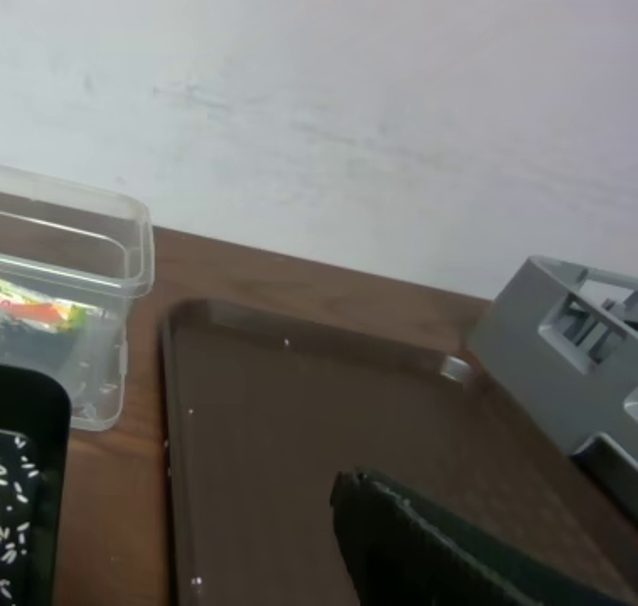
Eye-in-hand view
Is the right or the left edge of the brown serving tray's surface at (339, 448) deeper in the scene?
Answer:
The right edge.
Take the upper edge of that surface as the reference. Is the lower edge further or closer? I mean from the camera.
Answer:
Closer.
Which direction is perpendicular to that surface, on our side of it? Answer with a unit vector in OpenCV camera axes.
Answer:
(0.39, -0.82, -0.41)
